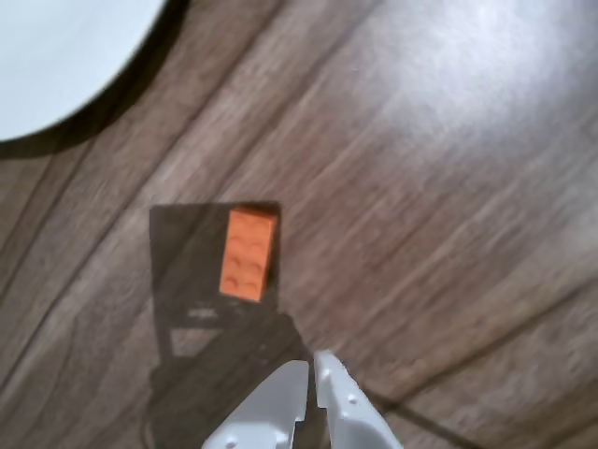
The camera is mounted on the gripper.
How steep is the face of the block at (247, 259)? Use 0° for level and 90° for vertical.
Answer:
3°
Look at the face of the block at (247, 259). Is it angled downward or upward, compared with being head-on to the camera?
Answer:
down
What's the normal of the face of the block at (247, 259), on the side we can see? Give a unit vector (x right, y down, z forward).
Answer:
[-0.07, 0.11, -0.99]
